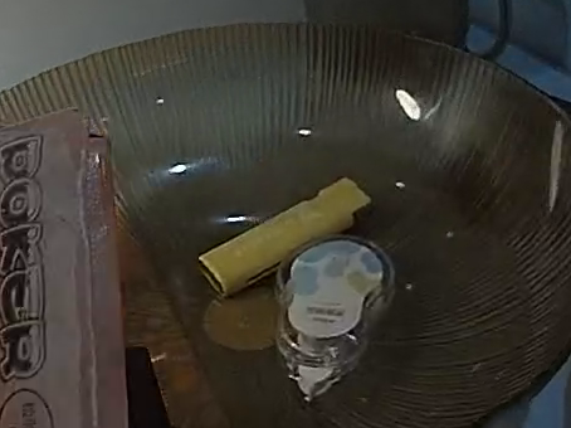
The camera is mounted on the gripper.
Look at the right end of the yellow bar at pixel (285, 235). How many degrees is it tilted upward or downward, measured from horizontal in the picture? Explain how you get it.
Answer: Ends: right (364, 188); left (206, 280)
Result: 30° up
